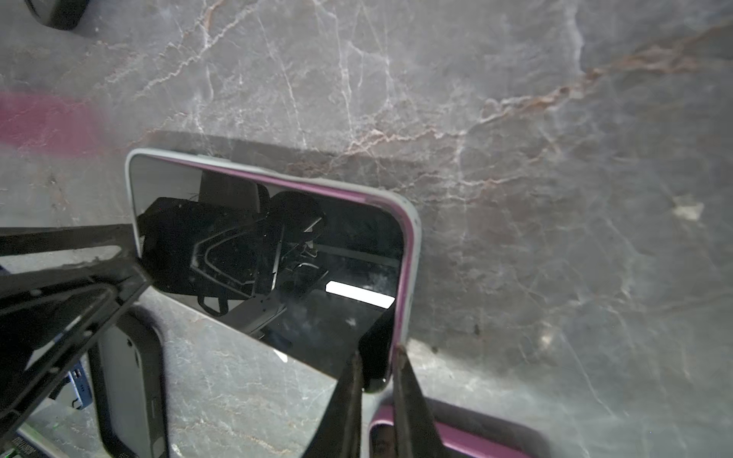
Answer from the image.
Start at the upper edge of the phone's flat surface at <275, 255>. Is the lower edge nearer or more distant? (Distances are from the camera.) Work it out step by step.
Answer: Normal (right, down, forward): x=-0.36, y=0.28, z=-0.89
Result: More distant
